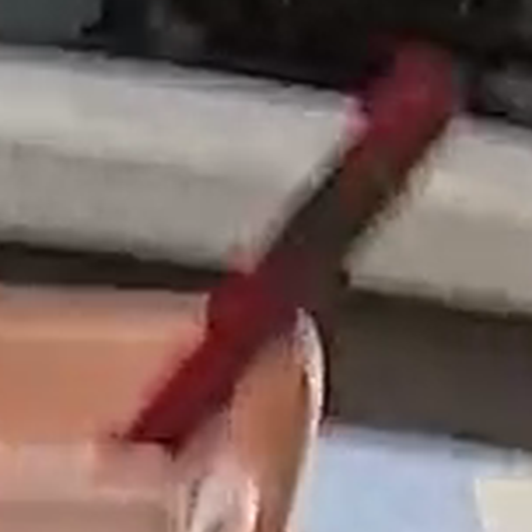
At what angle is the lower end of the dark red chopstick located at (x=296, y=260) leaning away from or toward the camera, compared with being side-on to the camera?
7° away from the camera
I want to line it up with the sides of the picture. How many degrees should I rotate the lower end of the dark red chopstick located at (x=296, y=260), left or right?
turn it 38° right
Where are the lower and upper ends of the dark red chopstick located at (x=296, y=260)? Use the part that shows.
(x=141, y=457) and (x=449, y=63)
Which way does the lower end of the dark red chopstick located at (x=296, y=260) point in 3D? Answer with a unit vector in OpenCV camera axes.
(-0.62, 0.78, 0.12)
